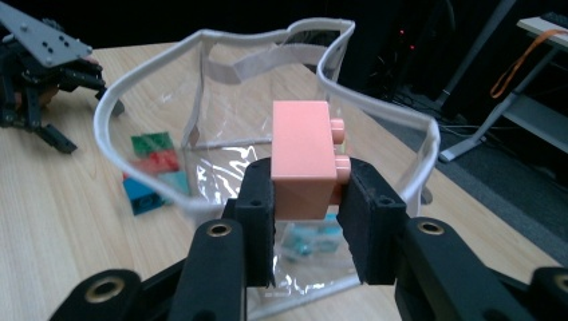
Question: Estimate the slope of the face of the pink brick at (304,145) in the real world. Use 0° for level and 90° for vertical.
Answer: 20°

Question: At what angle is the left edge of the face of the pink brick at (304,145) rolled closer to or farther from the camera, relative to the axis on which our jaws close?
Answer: Farther by 1°

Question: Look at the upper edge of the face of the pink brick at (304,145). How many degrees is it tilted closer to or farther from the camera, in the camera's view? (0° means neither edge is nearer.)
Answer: Farther by 34°

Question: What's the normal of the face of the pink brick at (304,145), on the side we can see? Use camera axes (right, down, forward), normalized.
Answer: (-0.01, -0.51, -0.86)

